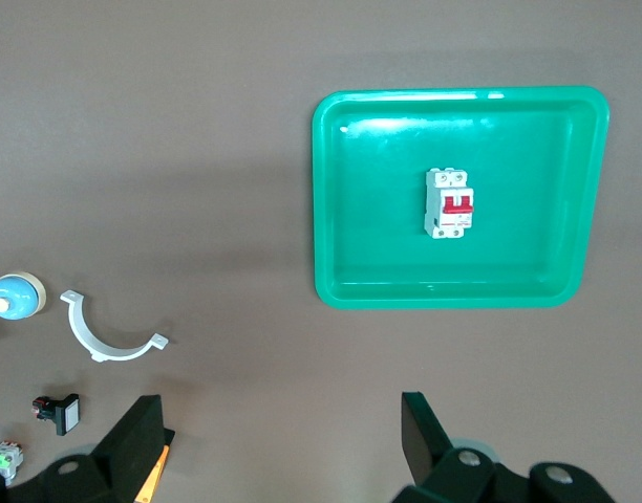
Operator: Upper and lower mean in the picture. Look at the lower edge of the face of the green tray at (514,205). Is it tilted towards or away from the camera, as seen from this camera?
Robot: Away
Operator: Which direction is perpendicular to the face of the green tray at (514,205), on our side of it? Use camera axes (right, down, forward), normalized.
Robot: x=-0.01, y=0.27, z=-0.96
